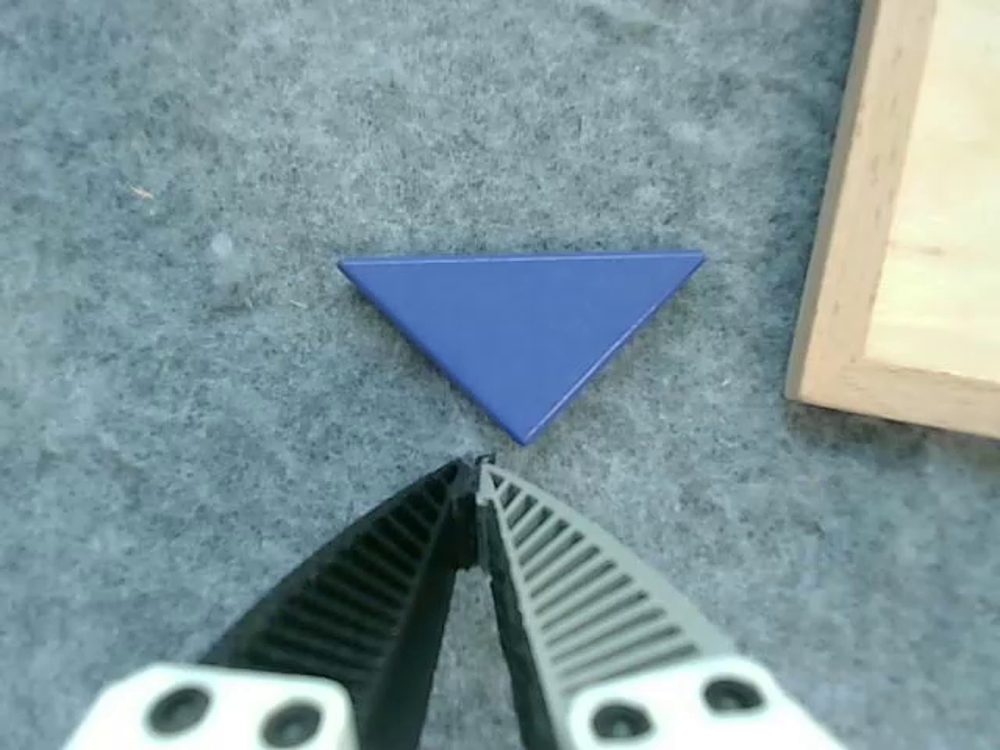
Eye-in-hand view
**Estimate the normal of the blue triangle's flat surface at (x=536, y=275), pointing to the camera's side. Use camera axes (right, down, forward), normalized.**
(-0.03, -0.12, -0.99)

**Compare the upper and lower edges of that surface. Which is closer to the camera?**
Lower

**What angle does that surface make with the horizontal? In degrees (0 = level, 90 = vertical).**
5 deg

